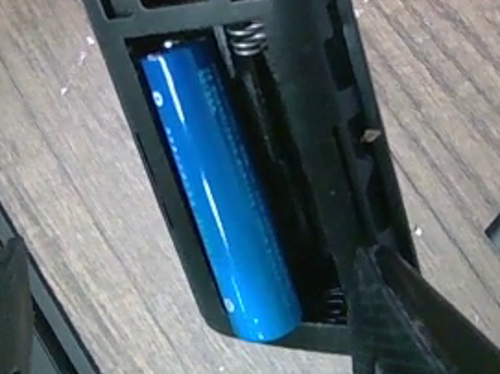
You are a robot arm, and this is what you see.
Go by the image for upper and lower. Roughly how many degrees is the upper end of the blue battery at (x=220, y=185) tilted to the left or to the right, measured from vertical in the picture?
to the left by 20°
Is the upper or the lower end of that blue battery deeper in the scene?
the lower end
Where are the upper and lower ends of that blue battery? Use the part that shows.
(x=170, y=43) and (x=275, y=339)
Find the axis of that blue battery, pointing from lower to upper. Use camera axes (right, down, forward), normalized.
[-0.32, -0.91, -0.28]
